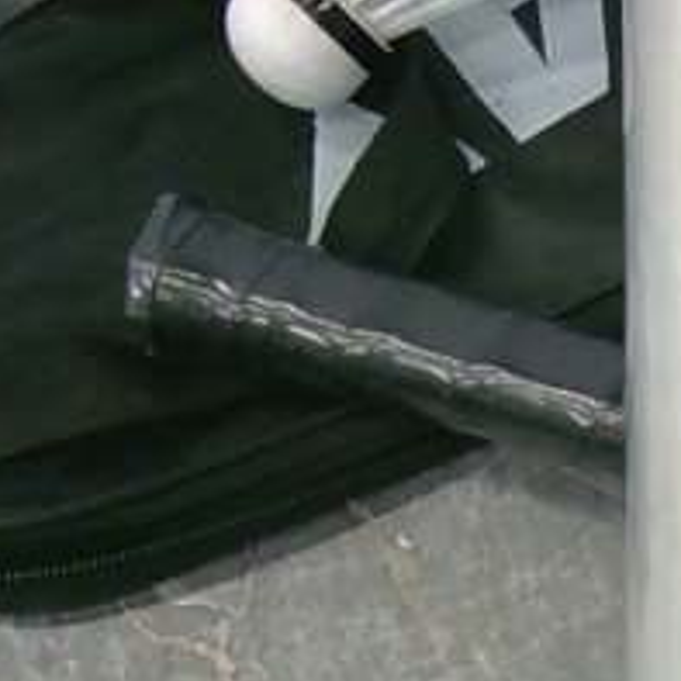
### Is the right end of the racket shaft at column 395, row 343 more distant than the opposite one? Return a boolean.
false

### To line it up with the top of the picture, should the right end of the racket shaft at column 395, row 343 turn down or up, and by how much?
turn it up by 17 degrees

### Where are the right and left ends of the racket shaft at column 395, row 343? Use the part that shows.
column 629, row 415 and column 128, row 261

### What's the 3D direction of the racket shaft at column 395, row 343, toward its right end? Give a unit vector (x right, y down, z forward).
(0.91, 0.24, -0.34)

